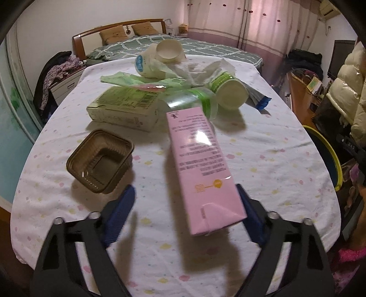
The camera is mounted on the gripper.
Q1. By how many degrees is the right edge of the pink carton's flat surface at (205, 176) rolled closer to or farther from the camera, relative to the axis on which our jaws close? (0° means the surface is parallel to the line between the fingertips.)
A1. Closer by 5 degrees

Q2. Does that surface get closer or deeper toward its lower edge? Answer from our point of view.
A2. Closer

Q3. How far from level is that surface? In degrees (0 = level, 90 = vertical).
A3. 7 degrees

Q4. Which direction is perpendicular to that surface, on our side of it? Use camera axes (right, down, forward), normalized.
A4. [-0.06, -0.59, -0.80]

